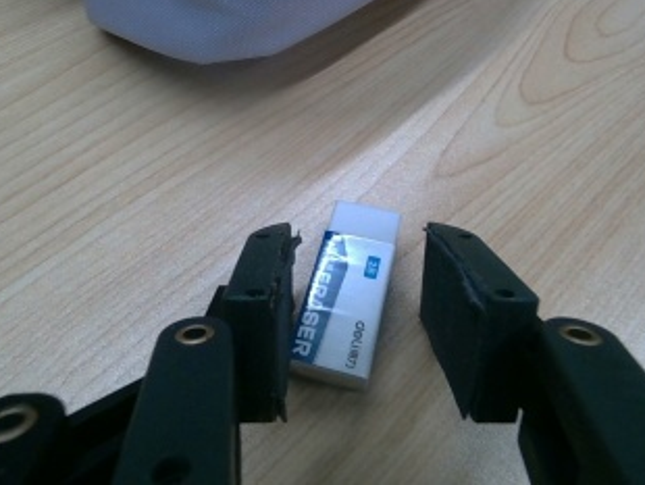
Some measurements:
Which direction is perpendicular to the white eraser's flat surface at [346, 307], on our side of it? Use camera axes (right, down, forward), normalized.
x=0.02, y=-0.52, z=-0.85

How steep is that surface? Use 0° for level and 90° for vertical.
1°

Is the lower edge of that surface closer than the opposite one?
yes

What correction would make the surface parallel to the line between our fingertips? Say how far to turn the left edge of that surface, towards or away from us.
turn it away from us by 1°

